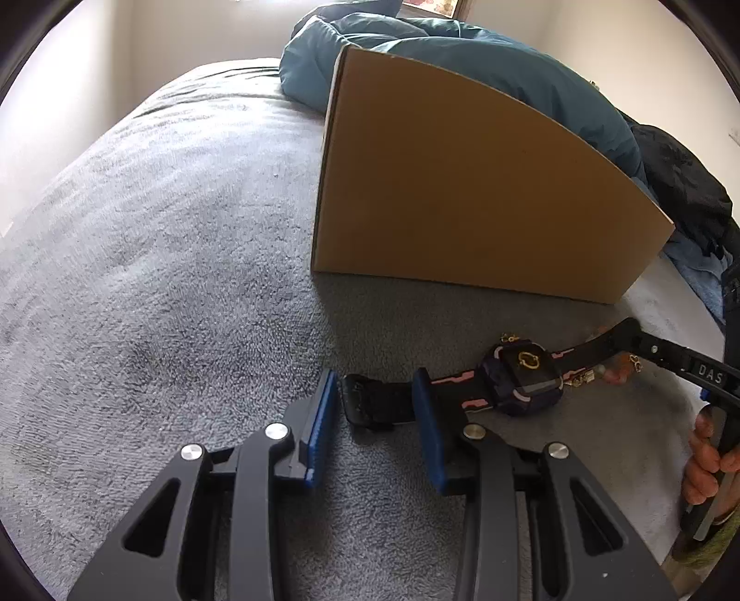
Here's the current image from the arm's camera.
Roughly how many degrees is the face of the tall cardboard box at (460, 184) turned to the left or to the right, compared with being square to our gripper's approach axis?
to the right by 6 deg
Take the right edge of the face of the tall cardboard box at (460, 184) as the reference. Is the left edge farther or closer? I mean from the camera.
closer
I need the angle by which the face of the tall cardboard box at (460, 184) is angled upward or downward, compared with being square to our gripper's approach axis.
downward by 37 deg
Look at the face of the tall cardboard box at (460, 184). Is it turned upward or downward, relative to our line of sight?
downward
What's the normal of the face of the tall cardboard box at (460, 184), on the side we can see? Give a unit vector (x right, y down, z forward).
[0.09, 0.76, -0.64]
